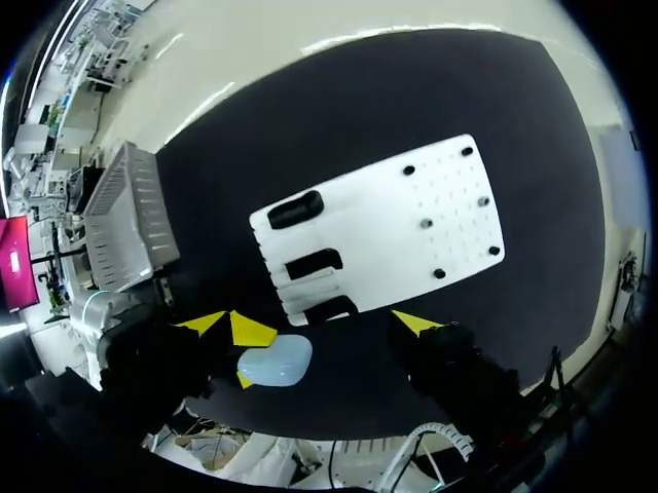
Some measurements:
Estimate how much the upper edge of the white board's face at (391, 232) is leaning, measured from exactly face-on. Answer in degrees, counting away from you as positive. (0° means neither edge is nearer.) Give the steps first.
Normal (right, down, forward): (-0.19, 0.17, -0.97)
Result: -6
